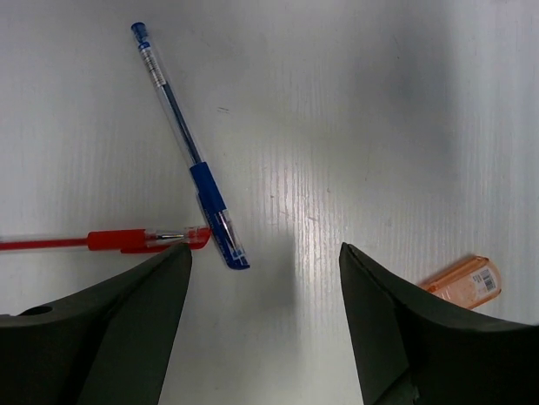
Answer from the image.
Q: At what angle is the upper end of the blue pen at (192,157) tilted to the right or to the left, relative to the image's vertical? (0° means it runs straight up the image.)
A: 23° left
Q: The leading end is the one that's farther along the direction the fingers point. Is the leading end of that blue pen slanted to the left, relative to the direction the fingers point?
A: Yes
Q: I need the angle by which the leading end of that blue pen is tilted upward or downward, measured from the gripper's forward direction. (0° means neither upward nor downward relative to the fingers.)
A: 39° up
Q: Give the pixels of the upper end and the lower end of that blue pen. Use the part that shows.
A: (135,23) and (241,270)
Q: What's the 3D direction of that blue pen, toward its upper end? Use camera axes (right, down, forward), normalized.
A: x=-0.39, y=-0.92, z=0.04
